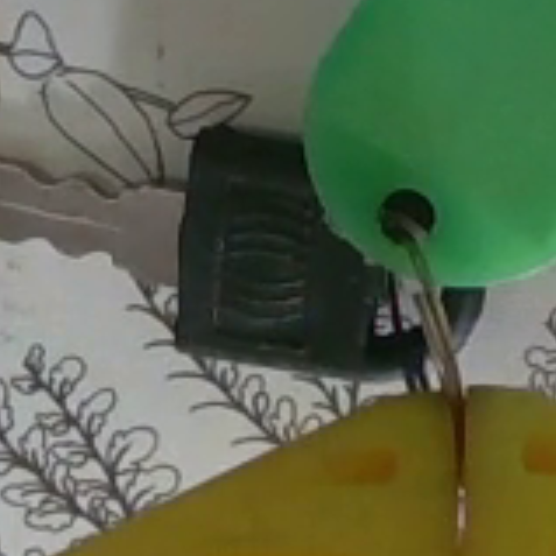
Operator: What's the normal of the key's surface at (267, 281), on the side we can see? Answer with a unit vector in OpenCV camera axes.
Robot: (-0.16, 0.45, -0.88)
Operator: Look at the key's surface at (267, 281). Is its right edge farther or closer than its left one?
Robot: Closer
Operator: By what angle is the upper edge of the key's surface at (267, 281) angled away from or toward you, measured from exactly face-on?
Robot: Toward by 27°
